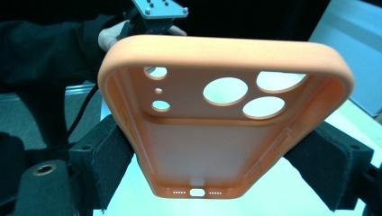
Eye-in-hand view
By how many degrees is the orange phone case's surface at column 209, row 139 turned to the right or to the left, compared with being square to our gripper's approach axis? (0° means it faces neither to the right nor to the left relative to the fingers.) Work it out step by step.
Normal (right, down, forward): (-0.02, 0.77, -0.64)
Fingers: (-0.01, -0.30, 0.96)
Result: 1° left
